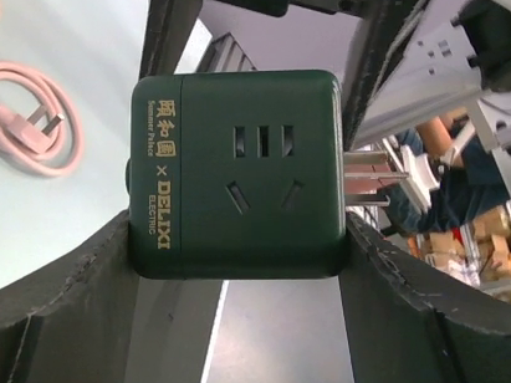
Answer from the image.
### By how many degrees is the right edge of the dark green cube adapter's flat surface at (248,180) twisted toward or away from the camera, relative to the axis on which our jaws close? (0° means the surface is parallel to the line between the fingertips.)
Toward by 2 degrees

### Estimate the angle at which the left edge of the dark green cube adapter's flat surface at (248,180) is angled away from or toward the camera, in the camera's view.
Away by 2 degrees

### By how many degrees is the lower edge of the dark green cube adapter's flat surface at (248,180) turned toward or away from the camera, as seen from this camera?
Toward by 5 degrees

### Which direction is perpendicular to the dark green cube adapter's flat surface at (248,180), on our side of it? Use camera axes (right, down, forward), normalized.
(-0.01, -0.06, -1.00)

